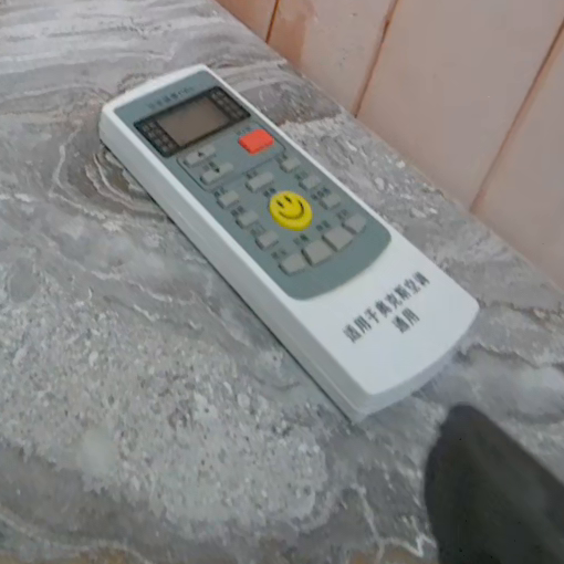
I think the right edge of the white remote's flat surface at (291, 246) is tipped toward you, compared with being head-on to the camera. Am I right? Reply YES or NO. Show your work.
Normal (right, down, forward): (0.23, -0.60, -0.76)
Result: NO
